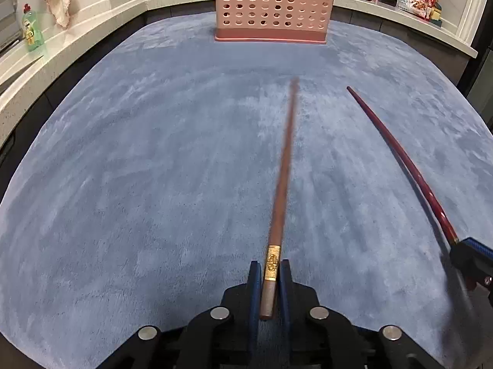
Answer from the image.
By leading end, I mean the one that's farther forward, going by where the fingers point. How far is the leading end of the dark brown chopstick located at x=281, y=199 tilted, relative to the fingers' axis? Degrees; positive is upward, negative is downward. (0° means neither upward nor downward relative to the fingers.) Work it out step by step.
Ends: upper x=295, y=77; lower x=265, y=320
Axis, lower to upper (right, down, forward): (0.18, -0.78, 0.59)
Fingers: (0.08, -0.18, 0.98)
Result: 42
